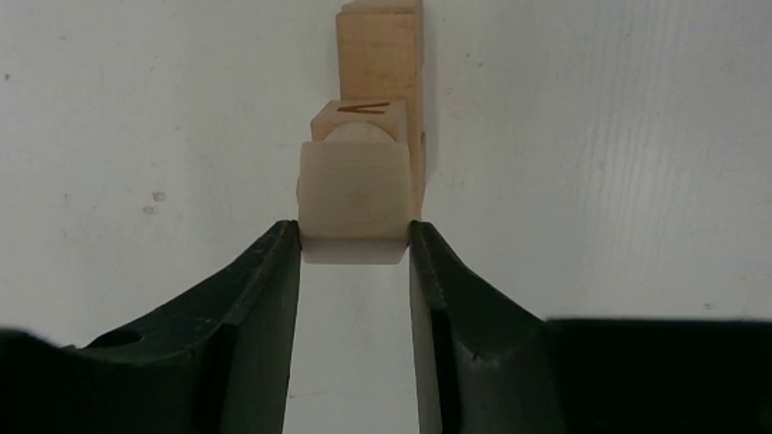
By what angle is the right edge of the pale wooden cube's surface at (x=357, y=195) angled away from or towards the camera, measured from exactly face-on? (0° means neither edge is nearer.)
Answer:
1 deg away from the camera.
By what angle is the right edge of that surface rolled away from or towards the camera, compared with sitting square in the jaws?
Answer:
2 deg away from the camera.
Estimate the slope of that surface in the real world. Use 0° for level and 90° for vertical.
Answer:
47 deg.
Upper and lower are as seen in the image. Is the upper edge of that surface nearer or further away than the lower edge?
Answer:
Further away.
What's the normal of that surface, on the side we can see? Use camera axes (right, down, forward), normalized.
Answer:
x=0.06, y=-0.33, z=-0.94
